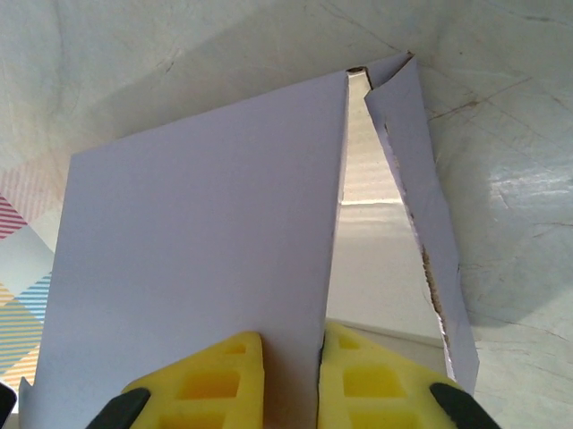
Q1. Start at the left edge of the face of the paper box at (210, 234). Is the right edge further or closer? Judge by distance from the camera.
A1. closer

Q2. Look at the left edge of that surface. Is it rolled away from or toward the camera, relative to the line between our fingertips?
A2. away from the camera

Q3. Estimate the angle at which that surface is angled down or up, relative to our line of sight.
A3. 10° up

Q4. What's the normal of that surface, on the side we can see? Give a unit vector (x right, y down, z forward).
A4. [-0.64, -0.15, -0.76]

